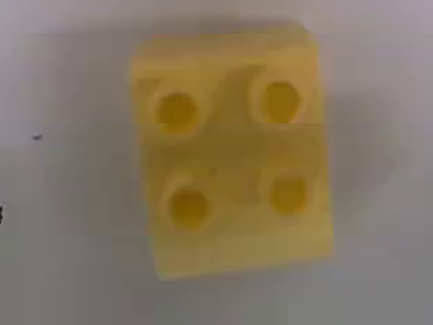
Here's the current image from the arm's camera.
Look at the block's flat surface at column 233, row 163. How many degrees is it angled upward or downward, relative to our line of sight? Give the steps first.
Normal (right, down, forward): [-0.01, 0.43, -0.90]
Result: Downward by 26°

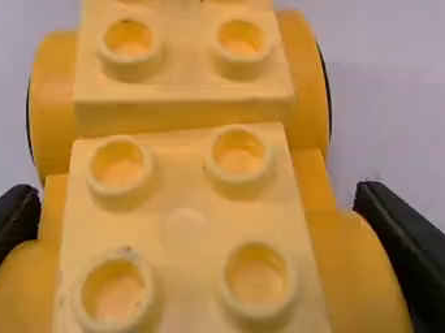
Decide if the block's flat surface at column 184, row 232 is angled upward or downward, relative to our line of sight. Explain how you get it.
Normal (right, down, forward): [0.02, -0.53, -0.85]
Result: Upward

